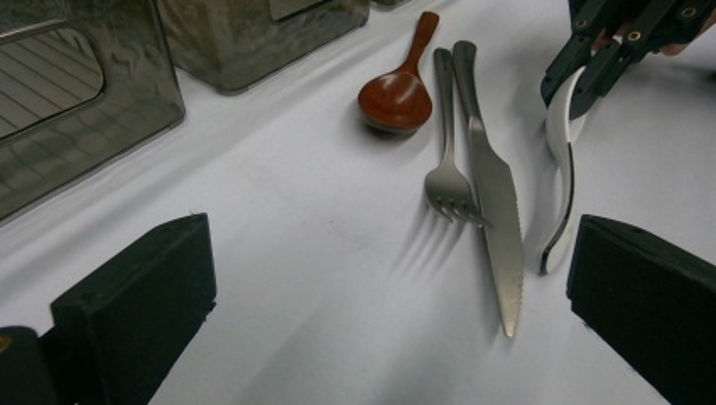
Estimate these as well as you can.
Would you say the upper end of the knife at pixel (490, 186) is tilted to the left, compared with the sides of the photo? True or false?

true

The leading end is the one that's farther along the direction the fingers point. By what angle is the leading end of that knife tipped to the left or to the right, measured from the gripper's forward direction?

right by 4 degrees

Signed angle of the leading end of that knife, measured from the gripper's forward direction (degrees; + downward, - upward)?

-31

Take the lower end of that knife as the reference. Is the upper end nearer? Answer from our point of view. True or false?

false

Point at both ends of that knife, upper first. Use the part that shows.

(456, 42) and (525, 335)

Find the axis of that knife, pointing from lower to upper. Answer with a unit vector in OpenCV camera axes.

x=0.07, y=-0.75, z=0.66

